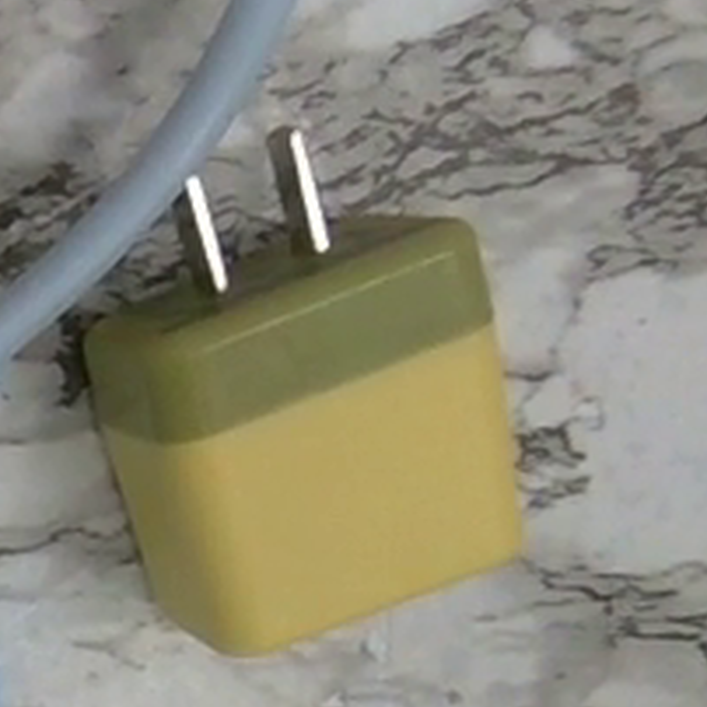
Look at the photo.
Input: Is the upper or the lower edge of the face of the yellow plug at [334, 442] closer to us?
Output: The upper edge
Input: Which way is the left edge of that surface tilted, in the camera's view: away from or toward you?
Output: Toward
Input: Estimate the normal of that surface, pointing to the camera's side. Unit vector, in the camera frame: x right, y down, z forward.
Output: [0.48, 0.14, -0.87]
